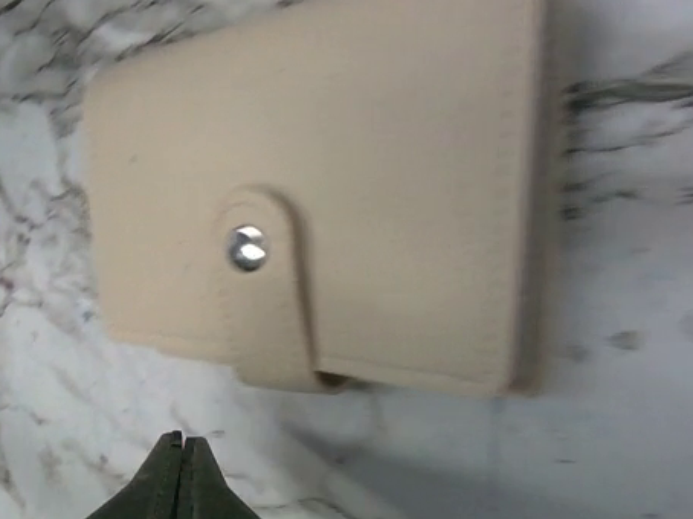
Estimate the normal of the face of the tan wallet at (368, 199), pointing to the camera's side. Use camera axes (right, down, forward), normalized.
(-0.45, 0.09, -0.89)

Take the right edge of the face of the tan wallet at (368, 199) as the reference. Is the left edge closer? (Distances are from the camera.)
No

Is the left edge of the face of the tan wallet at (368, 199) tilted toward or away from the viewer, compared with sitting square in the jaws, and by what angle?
39 deg away

